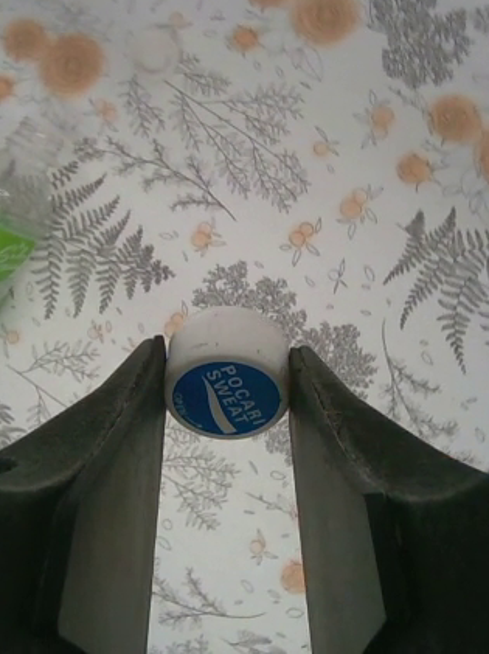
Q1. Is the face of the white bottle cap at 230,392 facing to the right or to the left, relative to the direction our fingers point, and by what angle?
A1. 3° left.

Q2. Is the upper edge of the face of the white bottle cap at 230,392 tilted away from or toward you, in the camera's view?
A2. Toward.

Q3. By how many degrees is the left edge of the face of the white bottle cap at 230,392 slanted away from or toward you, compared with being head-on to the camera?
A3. 5° away.

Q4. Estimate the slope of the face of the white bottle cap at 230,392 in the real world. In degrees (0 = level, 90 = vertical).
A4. 42°.

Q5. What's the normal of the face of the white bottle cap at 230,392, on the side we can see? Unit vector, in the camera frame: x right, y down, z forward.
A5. x=-0.05, y=0.64, z=-0.76

